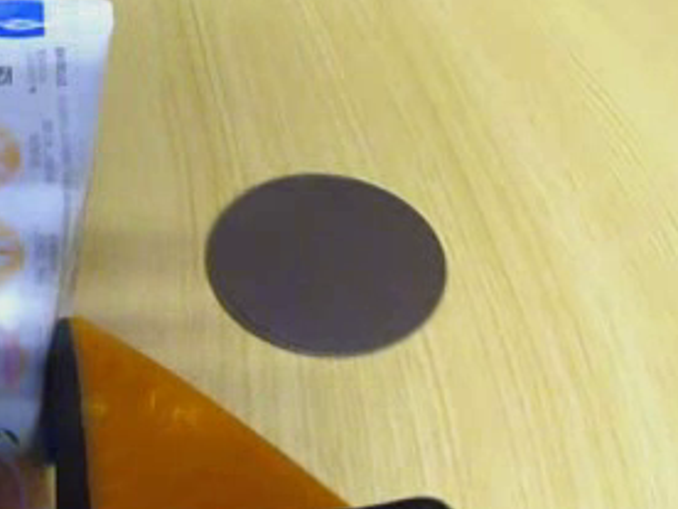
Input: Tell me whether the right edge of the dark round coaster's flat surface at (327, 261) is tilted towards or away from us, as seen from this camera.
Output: away from us
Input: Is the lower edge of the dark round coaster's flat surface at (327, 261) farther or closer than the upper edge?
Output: closer
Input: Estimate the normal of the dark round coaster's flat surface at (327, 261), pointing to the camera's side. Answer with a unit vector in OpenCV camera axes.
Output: [0.25, -0.57, -0.78]
